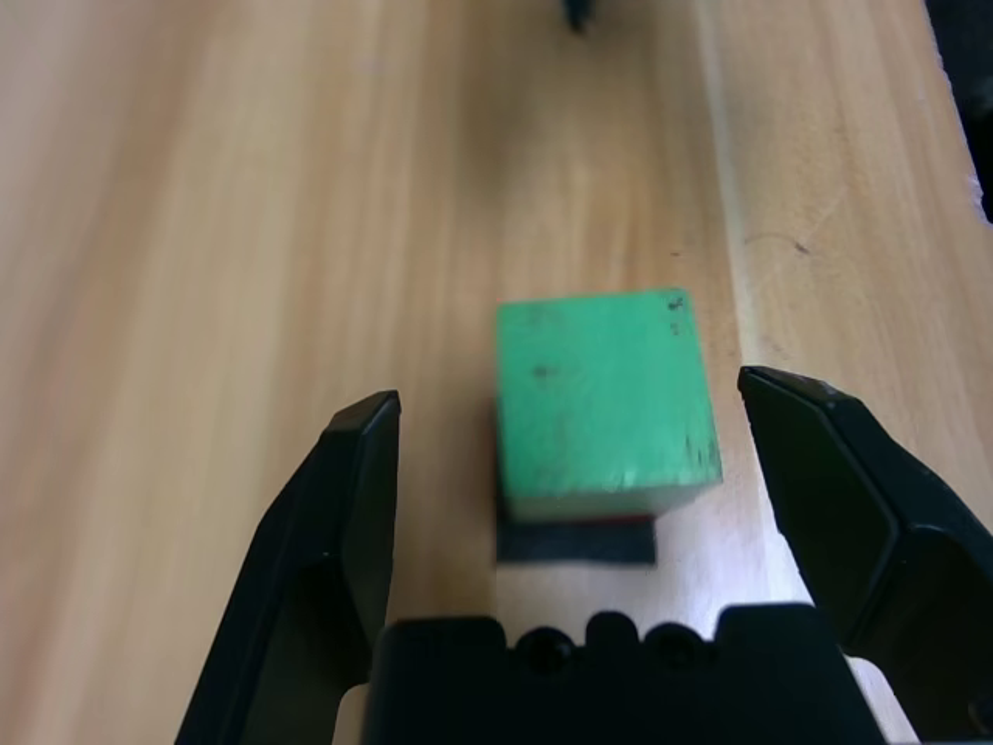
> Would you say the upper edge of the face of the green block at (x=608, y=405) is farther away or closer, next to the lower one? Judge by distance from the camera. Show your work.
Normal (right, down, forward): (-0.10, -0.32, -0.94)
Result: farther away
